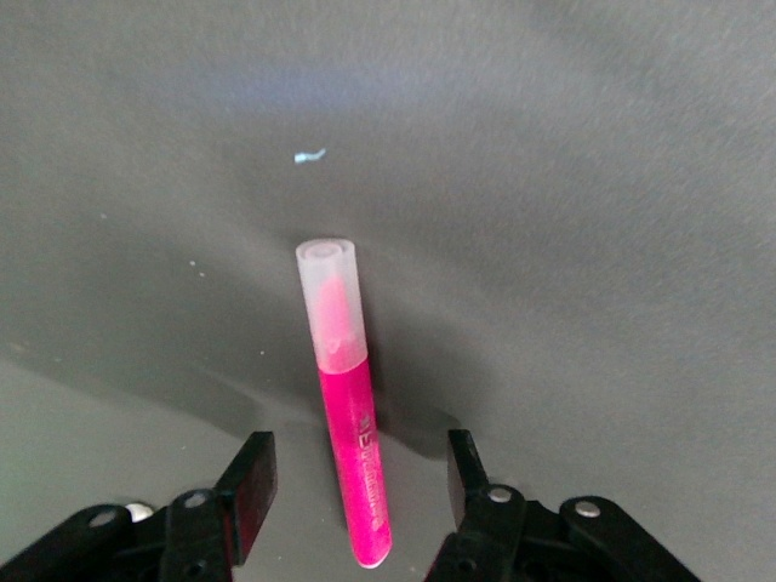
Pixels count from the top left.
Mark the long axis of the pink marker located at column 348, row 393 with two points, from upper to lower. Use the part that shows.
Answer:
column 324, row 238 and column 375, row 567
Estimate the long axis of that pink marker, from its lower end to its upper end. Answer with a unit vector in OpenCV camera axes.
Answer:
x=-0.09, y=-0.90, z=-0.43
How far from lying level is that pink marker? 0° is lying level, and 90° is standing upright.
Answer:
2°
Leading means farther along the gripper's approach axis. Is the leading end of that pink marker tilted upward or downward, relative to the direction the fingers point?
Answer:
down
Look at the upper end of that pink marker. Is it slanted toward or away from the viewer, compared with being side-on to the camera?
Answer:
toward
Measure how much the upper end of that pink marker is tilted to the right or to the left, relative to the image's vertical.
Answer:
9° left
